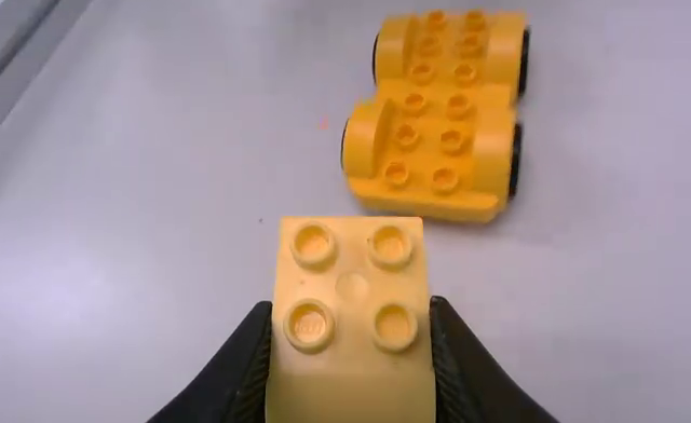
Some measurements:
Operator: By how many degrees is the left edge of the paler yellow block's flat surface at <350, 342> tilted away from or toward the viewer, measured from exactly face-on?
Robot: away by 1 degree
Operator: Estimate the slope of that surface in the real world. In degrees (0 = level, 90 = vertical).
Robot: 16 degrees
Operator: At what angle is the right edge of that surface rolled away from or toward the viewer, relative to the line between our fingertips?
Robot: toward by 1 degree
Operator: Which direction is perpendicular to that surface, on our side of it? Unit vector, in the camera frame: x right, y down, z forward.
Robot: (-0.03, -0.30, -0.95)
